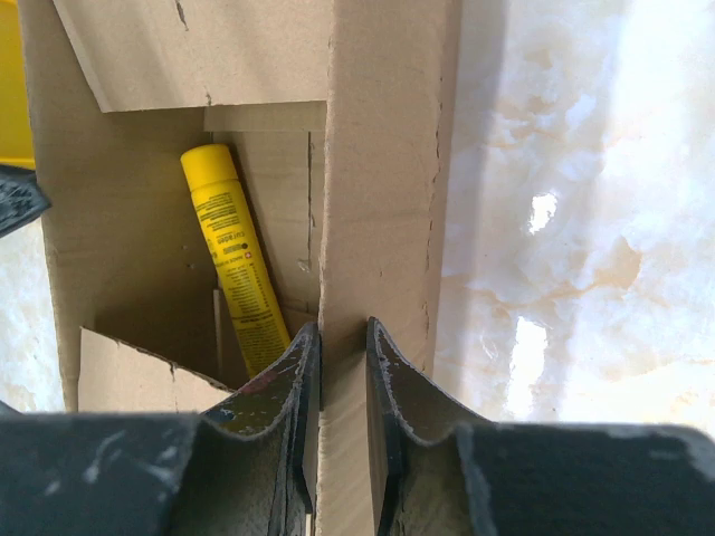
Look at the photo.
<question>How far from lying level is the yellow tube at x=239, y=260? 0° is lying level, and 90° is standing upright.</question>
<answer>2°</answer>
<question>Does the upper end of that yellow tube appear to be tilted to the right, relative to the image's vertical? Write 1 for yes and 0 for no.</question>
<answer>0</answer>
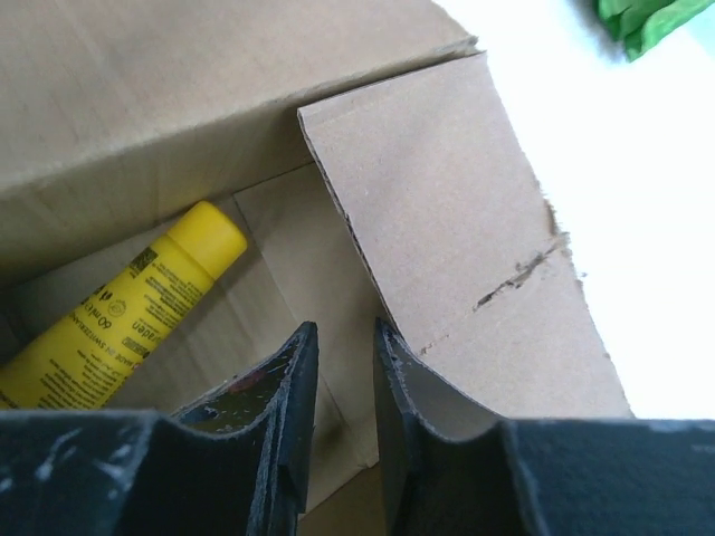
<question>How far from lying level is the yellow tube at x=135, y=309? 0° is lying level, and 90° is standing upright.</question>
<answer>0°</answer>
